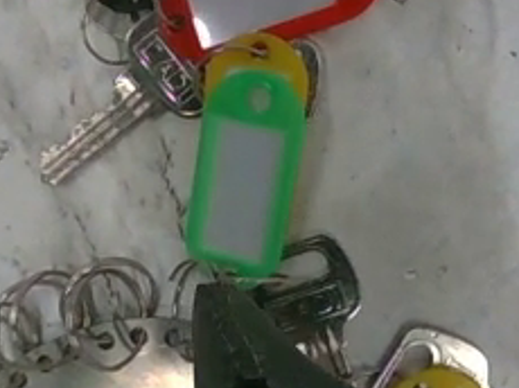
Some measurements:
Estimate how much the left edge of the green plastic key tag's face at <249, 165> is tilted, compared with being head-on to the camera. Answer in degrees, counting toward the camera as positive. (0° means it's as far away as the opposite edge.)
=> -10
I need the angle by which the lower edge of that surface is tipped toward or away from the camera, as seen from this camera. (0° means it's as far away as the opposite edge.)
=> 8° away from the camera
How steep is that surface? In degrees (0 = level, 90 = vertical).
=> 6°
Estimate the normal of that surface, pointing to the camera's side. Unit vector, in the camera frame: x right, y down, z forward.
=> (-0.15, 0.16, -0.97)
